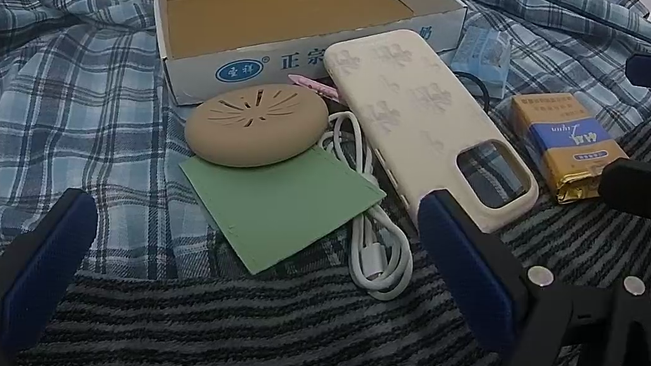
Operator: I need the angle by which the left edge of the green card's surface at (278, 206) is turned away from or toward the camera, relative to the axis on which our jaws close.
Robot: 10 degrees away from the camera.
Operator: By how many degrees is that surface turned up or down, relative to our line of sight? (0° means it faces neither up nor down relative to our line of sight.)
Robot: 44 degrees up.
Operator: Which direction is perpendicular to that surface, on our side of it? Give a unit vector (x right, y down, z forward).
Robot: [-0.06, -0.73, -0.69]
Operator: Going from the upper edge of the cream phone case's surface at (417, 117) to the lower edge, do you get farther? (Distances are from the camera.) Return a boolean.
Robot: False
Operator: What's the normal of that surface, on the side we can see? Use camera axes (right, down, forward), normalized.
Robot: [0.07, -0.53, -0.85]
